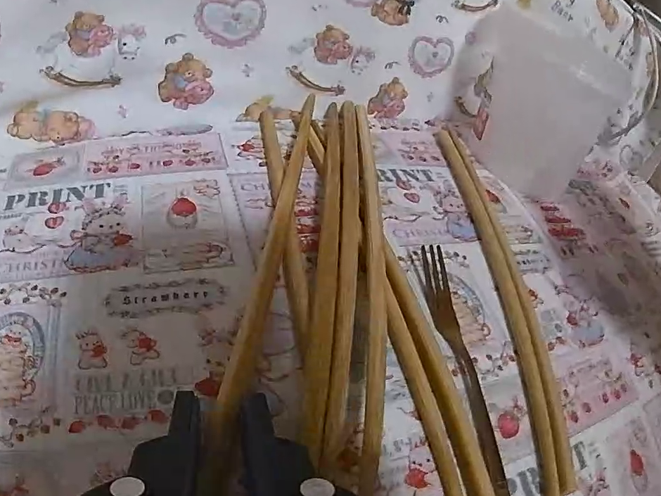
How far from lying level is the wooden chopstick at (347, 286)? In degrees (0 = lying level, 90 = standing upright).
2 degrees
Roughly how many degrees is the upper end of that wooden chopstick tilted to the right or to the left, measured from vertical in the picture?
4 degrees to the right
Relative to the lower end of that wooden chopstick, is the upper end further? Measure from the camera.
Yep
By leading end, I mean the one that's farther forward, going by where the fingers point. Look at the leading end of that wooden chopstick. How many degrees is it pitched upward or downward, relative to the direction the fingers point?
39 degrees upward
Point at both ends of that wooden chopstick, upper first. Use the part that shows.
(350, 101) and (327, 471)
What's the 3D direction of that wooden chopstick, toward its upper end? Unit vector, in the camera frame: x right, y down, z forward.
x=0.07, y=-0.72, z=0.69
